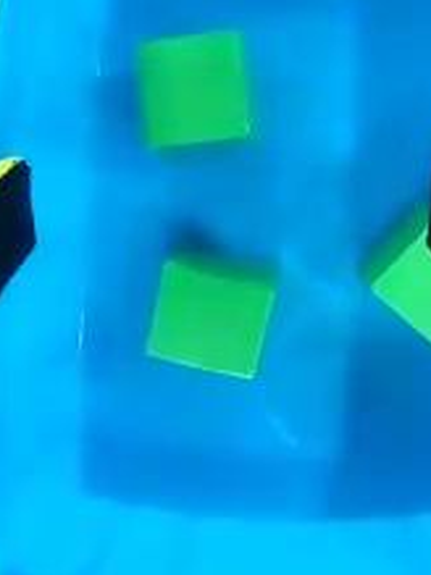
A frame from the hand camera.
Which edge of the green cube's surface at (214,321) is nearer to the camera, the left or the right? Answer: right
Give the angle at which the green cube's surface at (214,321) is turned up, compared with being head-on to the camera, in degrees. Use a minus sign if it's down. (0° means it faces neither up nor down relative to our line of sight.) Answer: -17
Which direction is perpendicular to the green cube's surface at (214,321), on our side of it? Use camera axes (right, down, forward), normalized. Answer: x=-0.15, y=0.22, z=-0.96
